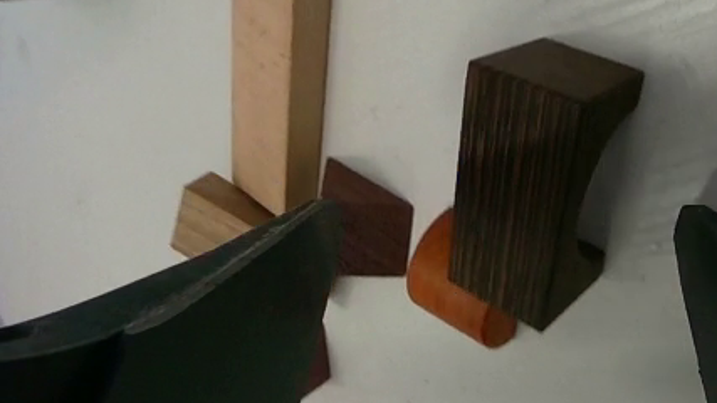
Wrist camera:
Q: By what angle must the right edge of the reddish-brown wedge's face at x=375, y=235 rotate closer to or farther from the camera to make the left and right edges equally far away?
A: turn it farther from the camera by 2 deg
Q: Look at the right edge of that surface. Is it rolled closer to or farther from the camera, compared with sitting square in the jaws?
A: farther
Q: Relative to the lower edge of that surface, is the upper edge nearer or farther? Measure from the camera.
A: nearer
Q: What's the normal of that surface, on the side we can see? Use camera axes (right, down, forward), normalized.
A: [-0.06, 0.54, -0.84]
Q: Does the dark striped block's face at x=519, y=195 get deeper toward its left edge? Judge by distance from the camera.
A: yes
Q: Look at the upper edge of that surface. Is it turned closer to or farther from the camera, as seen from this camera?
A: closer
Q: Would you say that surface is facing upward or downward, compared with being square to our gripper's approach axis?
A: up
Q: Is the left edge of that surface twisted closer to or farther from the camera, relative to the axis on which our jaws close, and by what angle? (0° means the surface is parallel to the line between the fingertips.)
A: farther by 34 deg
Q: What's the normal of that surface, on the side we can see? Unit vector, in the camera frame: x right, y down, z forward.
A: [-0.73, 0.35, -0.58]
